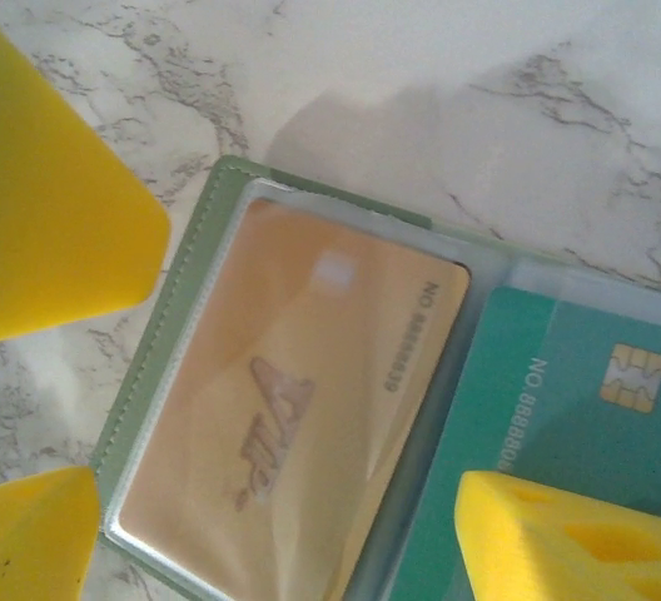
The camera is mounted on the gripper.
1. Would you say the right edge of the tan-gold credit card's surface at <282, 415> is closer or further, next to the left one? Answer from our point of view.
closer
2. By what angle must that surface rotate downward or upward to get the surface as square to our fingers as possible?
turn it down by 34 degrees
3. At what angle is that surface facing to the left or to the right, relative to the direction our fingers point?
left by 21 degrees
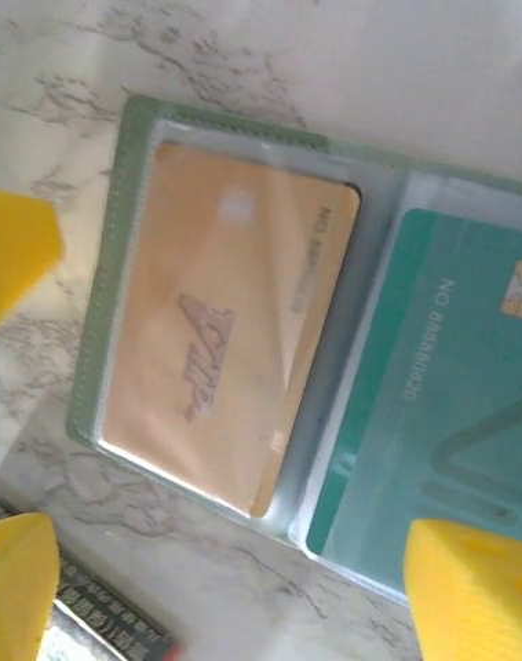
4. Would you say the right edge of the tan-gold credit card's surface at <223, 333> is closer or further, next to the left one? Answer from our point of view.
closer
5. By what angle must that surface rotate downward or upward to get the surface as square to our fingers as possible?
turn it down by 17 degrees
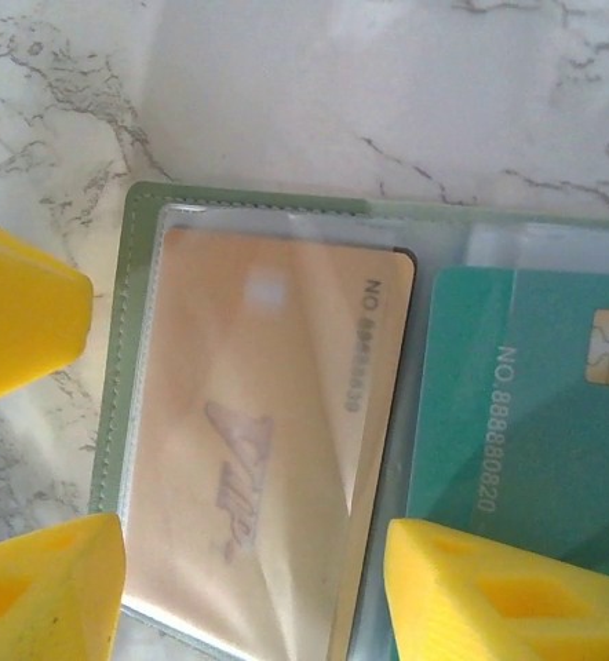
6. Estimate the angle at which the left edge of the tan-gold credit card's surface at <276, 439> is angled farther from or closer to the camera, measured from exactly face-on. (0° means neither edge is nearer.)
farther by 26 degrees
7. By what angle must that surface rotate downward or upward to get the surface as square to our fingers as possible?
turn it down by 23 degrees
